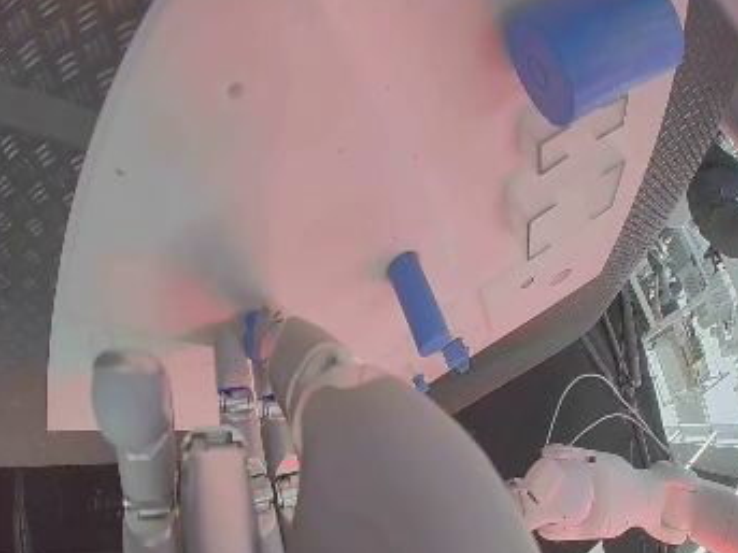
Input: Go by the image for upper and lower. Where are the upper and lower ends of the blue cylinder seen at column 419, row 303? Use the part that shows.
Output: column 398, row 257 and column 438, row 350
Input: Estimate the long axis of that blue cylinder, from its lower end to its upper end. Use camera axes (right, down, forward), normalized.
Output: [-0.35, -0.73, 0.59]
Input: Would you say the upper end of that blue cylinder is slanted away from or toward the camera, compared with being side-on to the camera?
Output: away
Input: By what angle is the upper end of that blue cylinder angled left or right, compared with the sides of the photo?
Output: left by 23 degrees
